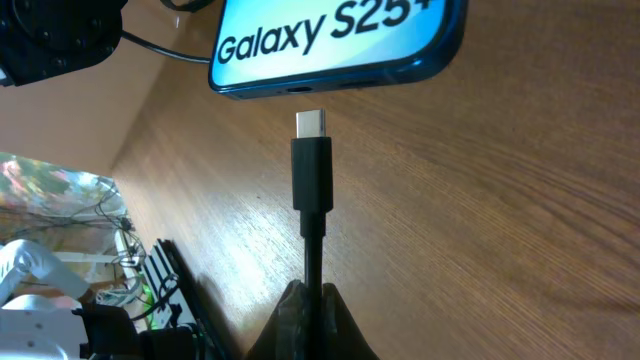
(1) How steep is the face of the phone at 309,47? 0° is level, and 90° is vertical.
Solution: 7°
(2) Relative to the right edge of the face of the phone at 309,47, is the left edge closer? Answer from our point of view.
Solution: nope
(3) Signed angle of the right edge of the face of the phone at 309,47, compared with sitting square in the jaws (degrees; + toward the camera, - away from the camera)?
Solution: 37
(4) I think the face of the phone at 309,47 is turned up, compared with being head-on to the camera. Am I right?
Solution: yep
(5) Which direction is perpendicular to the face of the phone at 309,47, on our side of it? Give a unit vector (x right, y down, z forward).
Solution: [-0.60, -0.13, -0.79]
